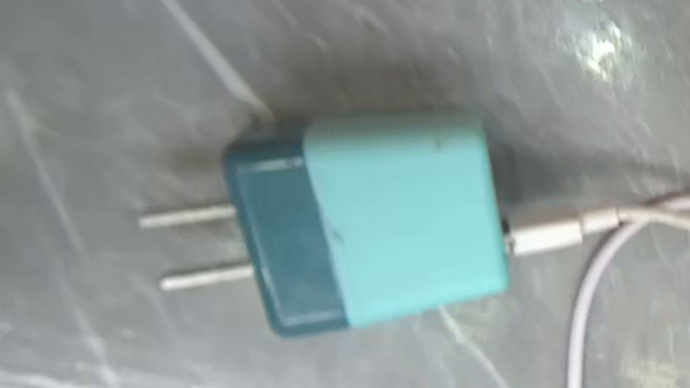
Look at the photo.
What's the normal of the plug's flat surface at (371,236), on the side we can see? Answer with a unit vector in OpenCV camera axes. (-0.01, 0.23, -0.97)
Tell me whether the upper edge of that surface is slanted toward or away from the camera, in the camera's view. Toward.
